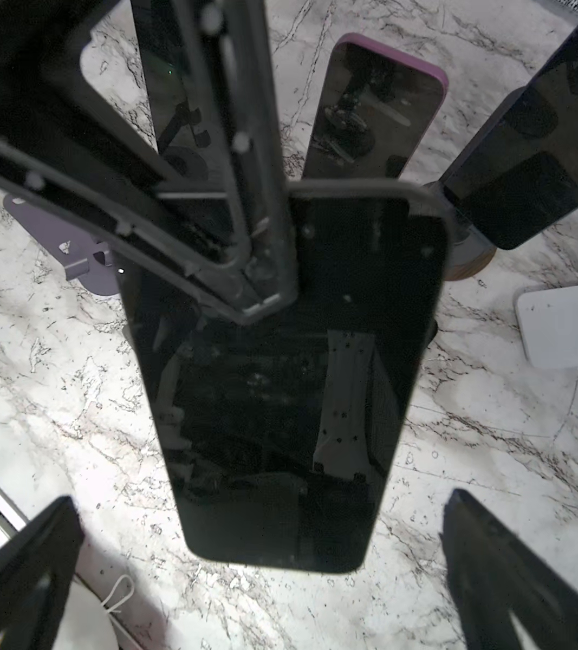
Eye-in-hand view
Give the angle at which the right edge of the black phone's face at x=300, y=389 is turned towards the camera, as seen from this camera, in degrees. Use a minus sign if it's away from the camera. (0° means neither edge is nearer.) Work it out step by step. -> Normal (right, down, forward): [-0.05, 0.52, -0.85]
Result: 2
